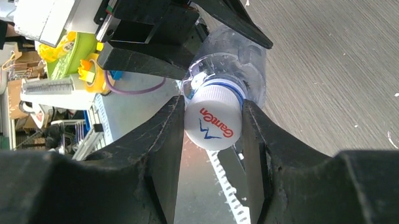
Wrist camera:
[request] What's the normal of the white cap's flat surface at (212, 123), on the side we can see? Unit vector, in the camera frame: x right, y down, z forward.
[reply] [-0.10, 0.63, -0.77]
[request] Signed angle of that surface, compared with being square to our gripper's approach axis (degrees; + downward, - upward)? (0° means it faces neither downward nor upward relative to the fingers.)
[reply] -20
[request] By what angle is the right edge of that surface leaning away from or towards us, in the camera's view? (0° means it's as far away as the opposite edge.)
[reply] 5 degrees towards us
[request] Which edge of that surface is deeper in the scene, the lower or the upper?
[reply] the lower edge
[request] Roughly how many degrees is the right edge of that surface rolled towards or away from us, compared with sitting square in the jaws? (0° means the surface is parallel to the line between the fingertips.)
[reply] 3 degrees towards us
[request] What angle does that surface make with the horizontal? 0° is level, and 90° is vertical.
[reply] 53 degrees
